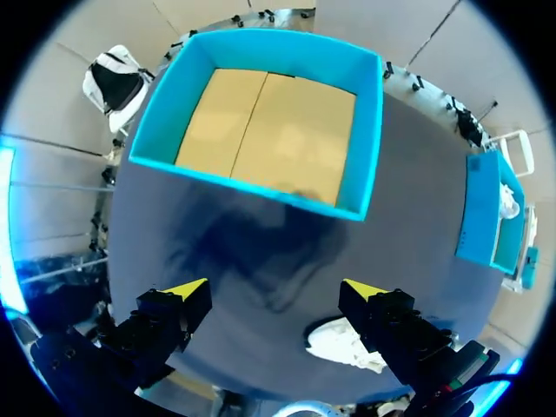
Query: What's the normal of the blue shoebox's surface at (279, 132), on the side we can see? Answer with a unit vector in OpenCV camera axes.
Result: x=-0.06, y=0.01, z=-1.00
